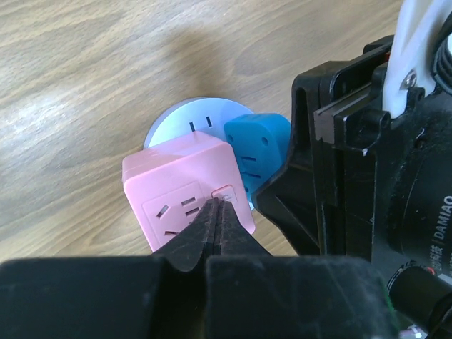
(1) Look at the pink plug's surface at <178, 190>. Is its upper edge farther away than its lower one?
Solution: No
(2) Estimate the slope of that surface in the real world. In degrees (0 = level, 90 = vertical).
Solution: 4°
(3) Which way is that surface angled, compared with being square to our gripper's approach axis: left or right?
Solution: Right
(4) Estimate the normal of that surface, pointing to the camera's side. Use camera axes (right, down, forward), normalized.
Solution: [0.29, 0.17, -0.94]
